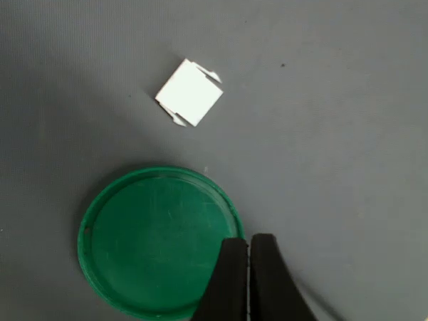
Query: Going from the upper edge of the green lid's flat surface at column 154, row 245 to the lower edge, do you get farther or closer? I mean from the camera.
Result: farther
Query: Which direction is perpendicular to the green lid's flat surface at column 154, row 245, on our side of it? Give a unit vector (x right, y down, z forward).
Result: x=0.09, y=0.22, z=-0.97
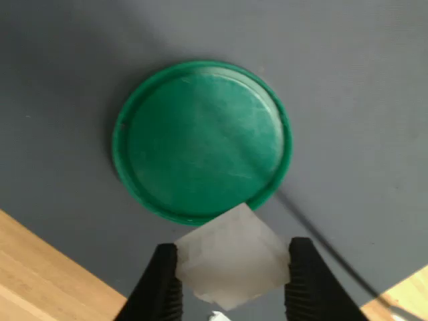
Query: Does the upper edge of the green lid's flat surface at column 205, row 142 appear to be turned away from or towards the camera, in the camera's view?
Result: towards the camera
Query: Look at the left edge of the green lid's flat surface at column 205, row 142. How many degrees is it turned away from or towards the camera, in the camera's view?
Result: 4° towards the camera
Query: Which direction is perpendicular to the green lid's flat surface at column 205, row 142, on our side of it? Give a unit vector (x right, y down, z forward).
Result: x=0.08, y=0.42, z=-0.90
